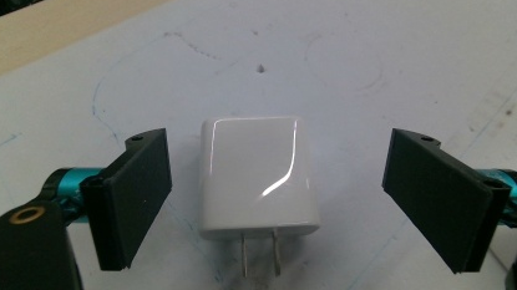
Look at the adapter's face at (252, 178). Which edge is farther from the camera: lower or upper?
The upper edge.
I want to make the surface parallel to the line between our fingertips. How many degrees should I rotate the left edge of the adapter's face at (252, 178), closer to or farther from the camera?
Turn it farther from the camera by 2 degrees.
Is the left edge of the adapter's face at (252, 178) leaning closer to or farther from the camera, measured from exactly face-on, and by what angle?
Closer to the camera by 2 degrees.
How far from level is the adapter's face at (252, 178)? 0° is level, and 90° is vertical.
1 degree.
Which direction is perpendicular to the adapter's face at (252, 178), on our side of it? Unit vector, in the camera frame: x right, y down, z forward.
(0.05, -0.47, -0.88)
